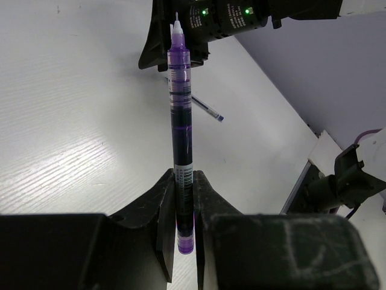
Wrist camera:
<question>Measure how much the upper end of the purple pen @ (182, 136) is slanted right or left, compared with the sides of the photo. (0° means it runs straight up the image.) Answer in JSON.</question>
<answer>{"direction": "left", "degrees": 3}</answer>
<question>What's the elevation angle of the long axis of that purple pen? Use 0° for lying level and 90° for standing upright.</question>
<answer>43 degrees</answer>
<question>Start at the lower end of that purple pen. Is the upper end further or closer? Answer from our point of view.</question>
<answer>closer</answer>
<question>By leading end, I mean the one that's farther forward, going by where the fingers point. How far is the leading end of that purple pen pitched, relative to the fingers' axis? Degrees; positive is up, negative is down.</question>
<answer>61</answer>
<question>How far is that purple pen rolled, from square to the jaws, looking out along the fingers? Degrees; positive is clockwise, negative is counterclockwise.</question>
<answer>-1</answer>
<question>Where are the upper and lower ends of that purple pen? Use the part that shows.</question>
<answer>(176, 12) and (187, 253)</answer>
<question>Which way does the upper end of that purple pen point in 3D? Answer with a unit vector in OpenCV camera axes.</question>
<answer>x=-0.03, y=-0.93, z=-0.36</answer>
